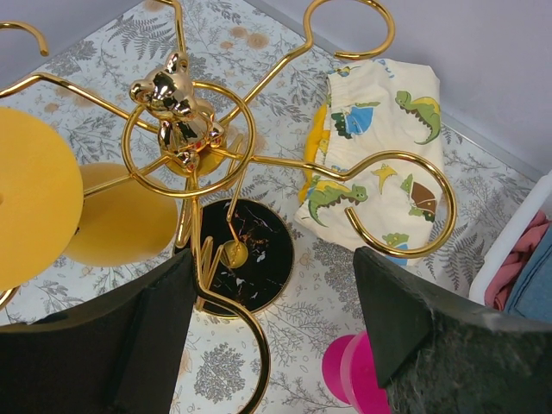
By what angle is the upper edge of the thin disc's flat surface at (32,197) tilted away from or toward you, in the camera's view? away from me by 4 degrees
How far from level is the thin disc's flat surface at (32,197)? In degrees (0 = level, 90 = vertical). 22 degrees
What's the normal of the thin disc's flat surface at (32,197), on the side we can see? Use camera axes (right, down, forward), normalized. x=0.03, y=-0.04, z=-1.00
